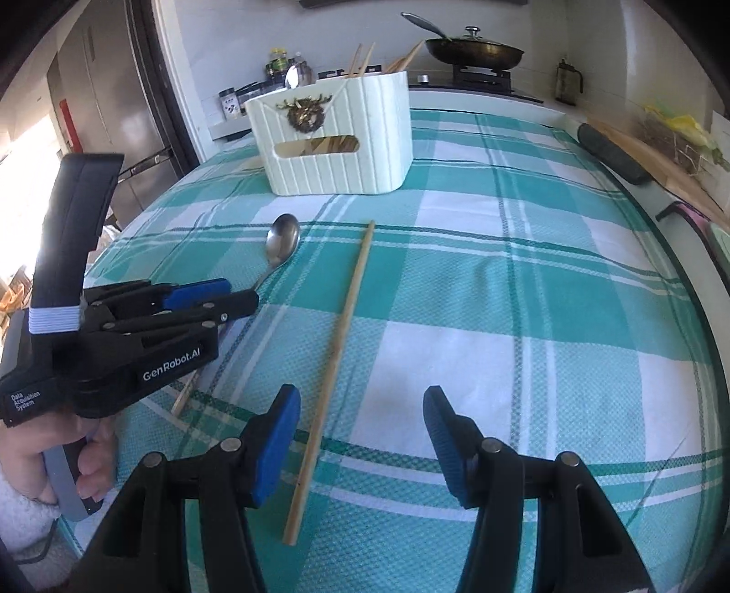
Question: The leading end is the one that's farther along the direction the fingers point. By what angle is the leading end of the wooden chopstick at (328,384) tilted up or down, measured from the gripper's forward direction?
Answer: Up by 38 deg

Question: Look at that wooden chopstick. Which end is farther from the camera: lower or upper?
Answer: Upper

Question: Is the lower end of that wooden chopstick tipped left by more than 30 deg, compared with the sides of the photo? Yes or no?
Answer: No

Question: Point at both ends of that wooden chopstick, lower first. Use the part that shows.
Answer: (288,545) and (373,220)

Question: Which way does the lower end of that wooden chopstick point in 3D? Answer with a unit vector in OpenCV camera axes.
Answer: (-0.17, 0.74, -0.65)

